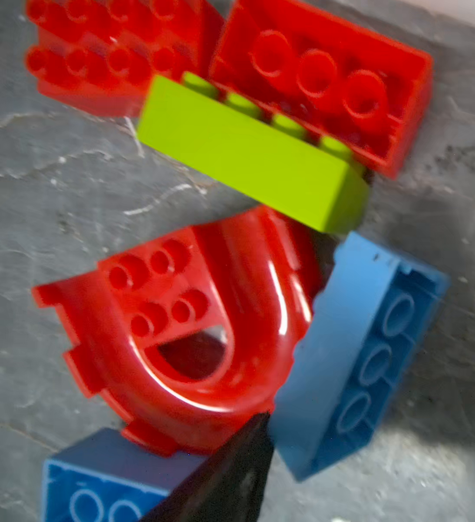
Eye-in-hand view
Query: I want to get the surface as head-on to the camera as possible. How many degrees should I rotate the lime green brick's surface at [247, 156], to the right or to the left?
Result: Turn it 34 degrees right
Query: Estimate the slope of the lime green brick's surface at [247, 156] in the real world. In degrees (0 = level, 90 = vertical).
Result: 0 degrees
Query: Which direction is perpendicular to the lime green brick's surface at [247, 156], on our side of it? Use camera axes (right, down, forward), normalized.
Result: (-0.58, 0.04, -0.81)
